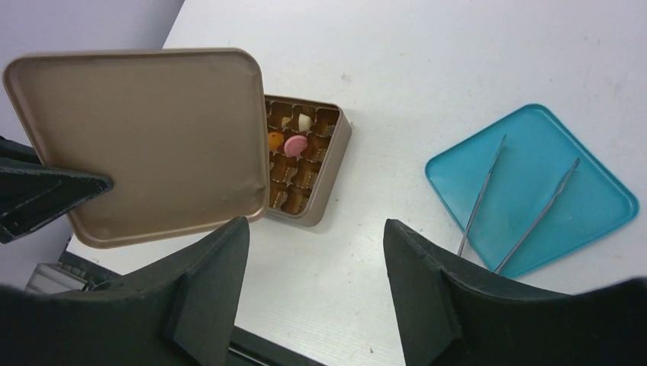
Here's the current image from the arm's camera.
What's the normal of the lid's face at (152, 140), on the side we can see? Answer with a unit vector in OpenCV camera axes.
[0.33, 0.49, -0.81]
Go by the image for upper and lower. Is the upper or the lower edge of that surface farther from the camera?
the lower edge
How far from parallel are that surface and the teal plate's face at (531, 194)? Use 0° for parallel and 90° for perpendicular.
63 degrees
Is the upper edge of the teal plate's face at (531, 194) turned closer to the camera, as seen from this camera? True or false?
false
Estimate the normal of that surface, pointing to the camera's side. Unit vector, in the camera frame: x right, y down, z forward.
[-0.31, -0.33, -0.89]
